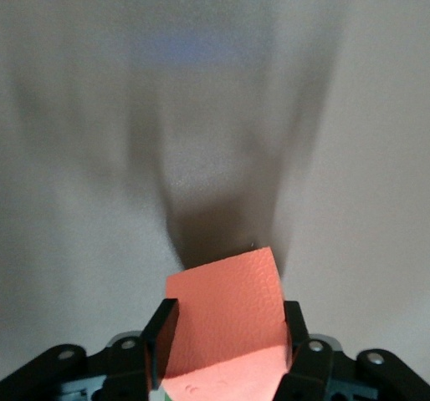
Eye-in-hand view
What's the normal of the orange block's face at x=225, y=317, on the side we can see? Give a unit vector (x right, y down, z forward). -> (-0.30, -0.73, -0.61)
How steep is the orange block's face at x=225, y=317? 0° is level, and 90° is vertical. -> 80°
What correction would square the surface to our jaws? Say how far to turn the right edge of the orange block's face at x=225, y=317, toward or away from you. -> turn it 12° away from me
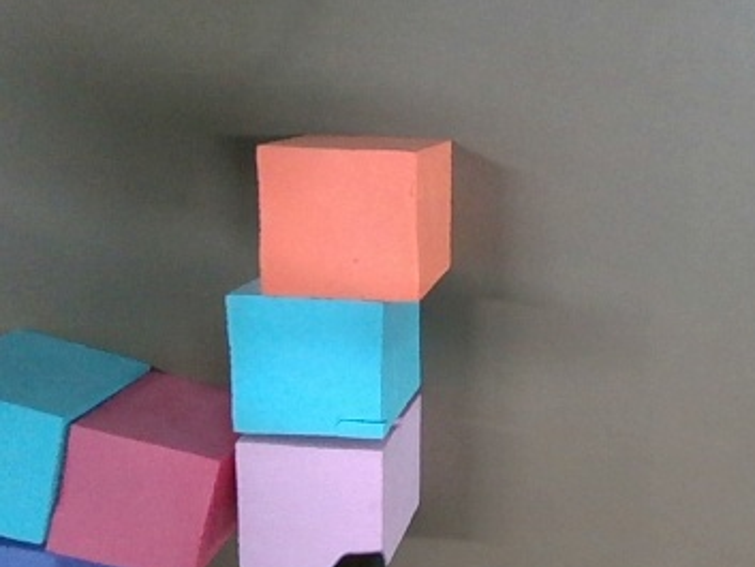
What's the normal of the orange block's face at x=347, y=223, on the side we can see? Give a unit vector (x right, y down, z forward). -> (-0.27, 0.24, -0.93)
